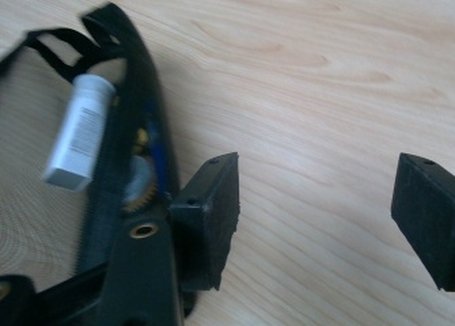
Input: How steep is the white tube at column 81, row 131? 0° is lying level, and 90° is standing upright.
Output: 6°
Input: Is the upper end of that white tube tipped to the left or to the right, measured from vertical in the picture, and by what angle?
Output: 18° right
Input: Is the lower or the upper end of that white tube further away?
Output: upper
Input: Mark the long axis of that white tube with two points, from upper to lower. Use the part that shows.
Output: column 99, row 76 and column 62, row 188
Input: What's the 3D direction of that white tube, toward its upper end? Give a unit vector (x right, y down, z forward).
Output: (-0.05, -0.79, 0.61)
